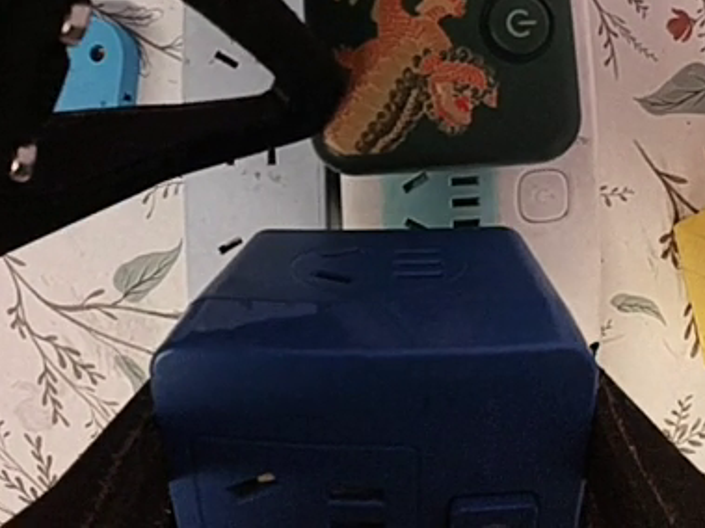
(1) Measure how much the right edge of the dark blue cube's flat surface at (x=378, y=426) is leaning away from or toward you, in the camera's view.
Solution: 2° toward
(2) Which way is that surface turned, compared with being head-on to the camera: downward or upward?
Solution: Down
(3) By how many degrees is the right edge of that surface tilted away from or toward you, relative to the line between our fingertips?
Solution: 2° toward
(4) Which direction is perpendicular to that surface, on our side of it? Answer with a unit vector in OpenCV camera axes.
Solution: x=-0.07, y=0.29, z=-0.96
